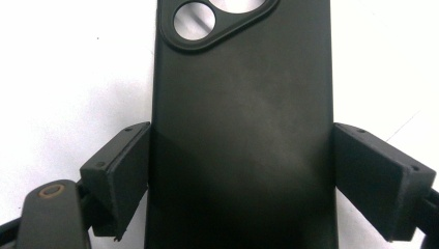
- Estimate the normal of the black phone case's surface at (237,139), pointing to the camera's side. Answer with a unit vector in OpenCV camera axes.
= (-0.02, -0.05, -1.00)
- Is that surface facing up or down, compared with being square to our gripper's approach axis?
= Up
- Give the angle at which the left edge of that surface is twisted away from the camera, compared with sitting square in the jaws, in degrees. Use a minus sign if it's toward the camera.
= 1
